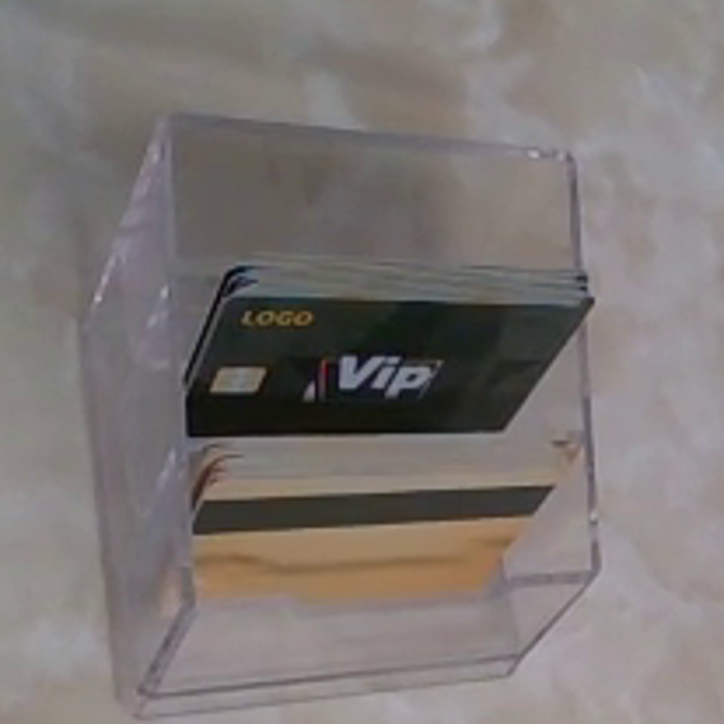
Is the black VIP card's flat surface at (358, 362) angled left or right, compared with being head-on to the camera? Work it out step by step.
Normal (right, down, forward): x=0.28, y=0.76, z=-0.59
Result: Right

